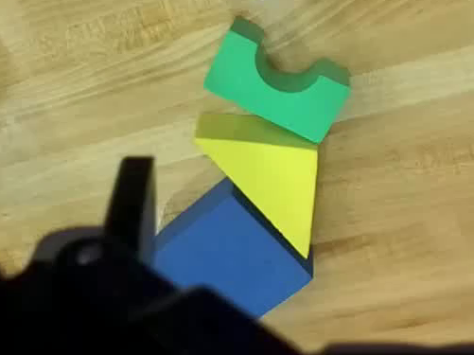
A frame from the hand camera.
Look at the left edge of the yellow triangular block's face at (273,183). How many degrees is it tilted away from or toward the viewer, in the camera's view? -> 5° away from the viewer
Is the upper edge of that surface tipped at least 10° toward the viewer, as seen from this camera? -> Yes
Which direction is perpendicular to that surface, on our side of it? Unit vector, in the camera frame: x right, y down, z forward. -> (-0.12, 0.44, -0.89)
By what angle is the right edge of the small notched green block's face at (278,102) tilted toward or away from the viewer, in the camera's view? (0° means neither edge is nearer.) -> 3° toward the viewer
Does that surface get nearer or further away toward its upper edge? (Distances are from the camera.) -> Nearer
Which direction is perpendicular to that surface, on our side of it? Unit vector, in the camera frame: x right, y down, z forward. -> (-0.10, 0.40, -0.91)
